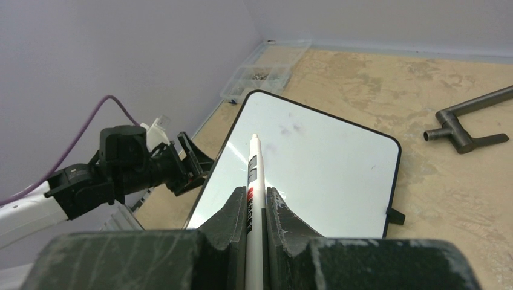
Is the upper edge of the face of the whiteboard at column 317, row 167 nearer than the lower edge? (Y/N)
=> N
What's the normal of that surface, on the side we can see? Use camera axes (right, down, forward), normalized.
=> x=0.04, y=-0.39, z=-0.92
